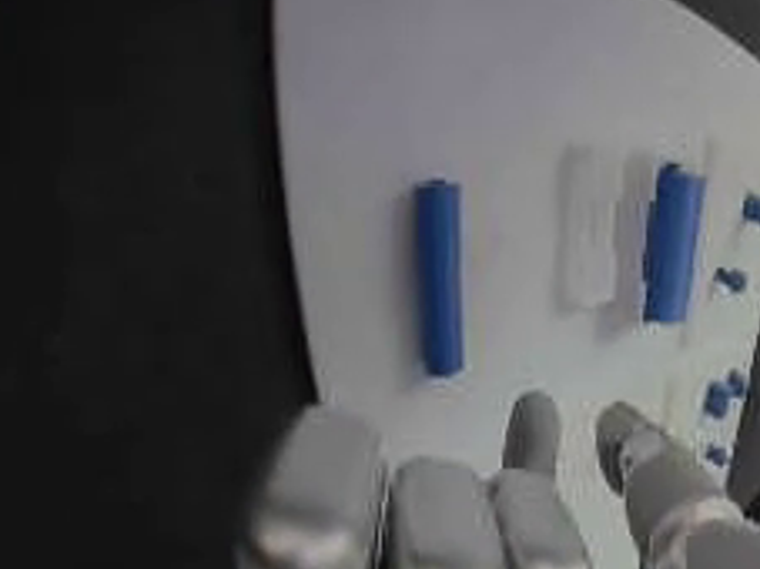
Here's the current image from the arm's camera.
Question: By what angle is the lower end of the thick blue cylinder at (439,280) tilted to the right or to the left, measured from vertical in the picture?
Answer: 2 degrees right

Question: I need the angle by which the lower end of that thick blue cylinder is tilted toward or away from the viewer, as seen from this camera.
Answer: 16 degrees away

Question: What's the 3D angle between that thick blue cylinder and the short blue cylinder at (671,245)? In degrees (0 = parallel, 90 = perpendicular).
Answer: 2 degrees

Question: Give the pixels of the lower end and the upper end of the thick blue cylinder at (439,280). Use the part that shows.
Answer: (444,376) and (436,181)

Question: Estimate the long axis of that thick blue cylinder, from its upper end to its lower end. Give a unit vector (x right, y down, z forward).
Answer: (0.12, 0.96, 0.26)

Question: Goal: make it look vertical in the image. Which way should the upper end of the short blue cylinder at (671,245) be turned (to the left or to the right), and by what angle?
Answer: Turn it 6 degrees left

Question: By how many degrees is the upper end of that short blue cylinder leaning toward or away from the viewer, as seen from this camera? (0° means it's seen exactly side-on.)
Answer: 12 degrees toward

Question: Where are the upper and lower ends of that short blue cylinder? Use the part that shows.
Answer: (680,166) and (663,323)

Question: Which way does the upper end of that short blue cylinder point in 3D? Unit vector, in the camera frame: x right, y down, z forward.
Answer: (-0.16, -0.95, -0.25)

